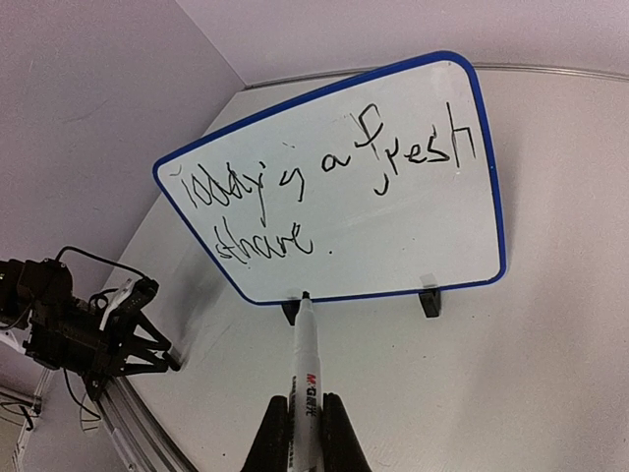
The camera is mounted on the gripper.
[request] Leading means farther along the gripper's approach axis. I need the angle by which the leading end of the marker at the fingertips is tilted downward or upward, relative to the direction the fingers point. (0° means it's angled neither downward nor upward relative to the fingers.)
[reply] 0 deg
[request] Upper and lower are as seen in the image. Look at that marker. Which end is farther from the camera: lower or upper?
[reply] the upper end
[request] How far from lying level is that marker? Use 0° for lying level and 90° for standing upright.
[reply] 25 deg
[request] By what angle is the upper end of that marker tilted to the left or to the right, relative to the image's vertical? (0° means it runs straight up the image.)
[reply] 0 deg
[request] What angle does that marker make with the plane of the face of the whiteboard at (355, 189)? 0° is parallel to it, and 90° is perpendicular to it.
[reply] 67 deg
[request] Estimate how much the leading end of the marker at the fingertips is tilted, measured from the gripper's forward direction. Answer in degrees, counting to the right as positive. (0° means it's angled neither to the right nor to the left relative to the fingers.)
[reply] 0
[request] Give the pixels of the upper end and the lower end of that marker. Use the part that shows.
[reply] (306, 292) and (306, 471)
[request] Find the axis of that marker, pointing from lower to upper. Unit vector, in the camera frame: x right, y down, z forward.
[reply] x=-0.02, y=-0.43, z=0.90
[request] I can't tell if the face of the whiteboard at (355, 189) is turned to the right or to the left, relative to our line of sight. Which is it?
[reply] to the left
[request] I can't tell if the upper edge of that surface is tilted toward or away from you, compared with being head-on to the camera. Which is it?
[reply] toward me
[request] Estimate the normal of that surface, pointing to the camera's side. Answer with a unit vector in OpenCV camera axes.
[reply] x=-0.27, y=0.64, z=-0.72
